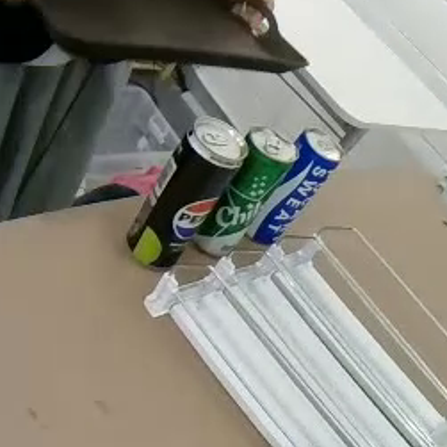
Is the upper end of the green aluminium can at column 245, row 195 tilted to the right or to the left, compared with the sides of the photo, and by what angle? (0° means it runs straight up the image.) To the right by 31°
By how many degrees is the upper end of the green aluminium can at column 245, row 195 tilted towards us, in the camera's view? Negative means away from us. 31
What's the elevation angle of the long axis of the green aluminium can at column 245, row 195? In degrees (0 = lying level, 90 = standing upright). 86°
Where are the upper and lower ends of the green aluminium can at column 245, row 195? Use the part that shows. column 282, row 136 and column 210, row 255
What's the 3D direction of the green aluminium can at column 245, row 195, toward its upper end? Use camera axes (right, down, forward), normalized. x=0.42, y=-0.72, z=-0.55
